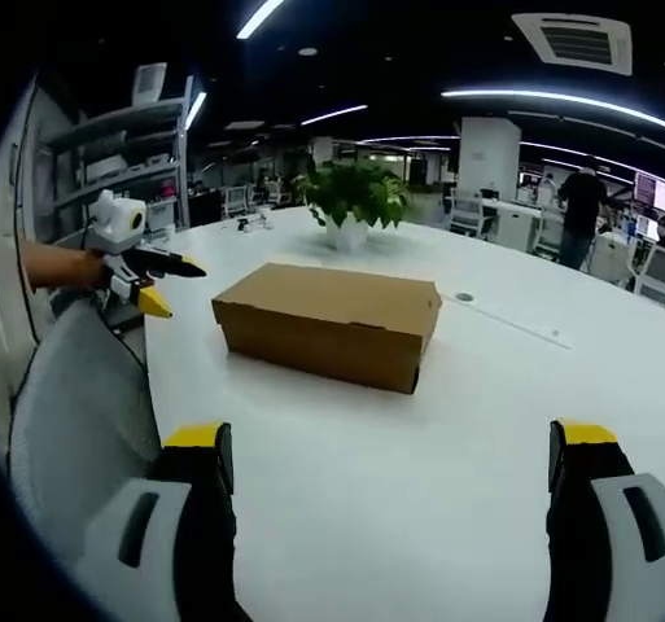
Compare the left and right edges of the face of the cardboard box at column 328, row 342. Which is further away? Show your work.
Normal (right, down, forward): [-0.39, 0.48, -0.78]
Result: The left edge.
